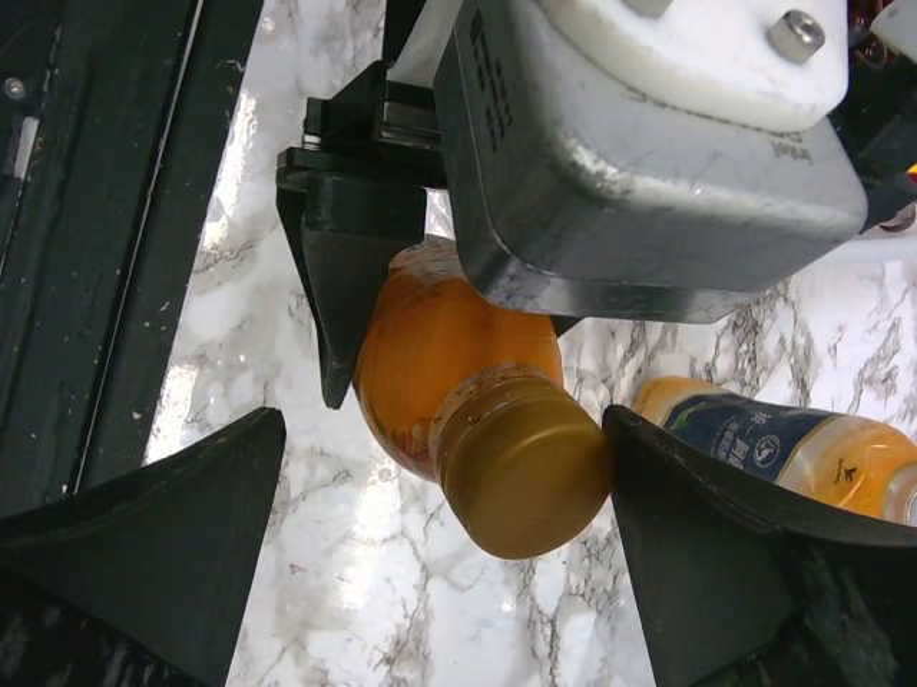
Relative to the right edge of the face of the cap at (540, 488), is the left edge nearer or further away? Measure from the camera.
nearer

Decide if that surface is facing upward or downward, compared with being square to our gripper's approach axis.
up

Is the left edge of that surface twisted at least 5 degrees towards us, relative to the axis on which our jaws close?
yep

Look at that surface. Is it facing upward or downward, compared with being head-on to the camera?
down

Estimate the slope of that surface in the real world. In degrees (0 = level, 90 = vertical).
22 degrees

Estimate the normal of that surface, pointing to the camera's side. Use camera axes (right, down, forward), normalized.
x=0.31, y=0.40, z=-0.86

